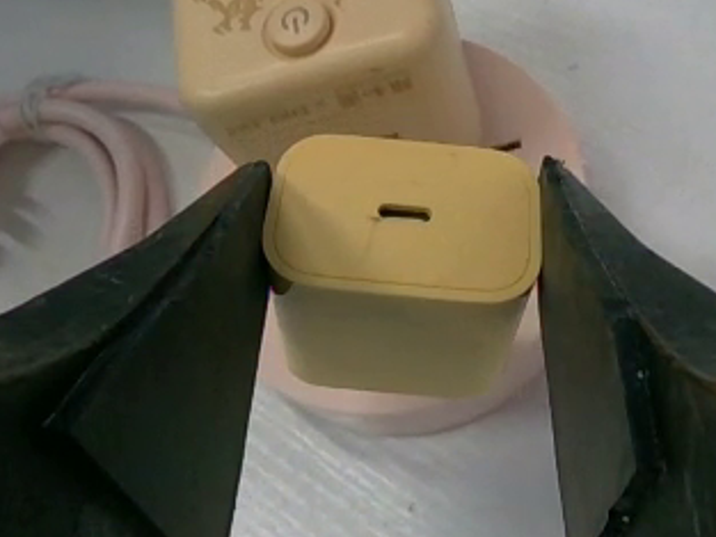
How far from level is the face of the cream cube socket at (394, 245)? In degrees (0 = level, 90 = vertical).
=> 17 degrees
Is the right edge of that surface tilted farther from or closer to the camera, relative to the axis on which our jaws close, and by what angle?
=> Farther by 5 degrees
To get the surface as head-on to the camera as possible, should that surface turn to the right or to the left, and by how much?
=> Turn it left by 2 degrees
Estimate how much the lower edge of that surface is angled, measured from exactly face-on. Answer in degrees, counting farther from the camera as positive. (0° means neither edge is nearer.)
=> -28
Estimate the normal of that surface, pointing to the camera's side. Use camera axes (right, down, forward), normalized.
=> [0.00, -0.44, -0.90]
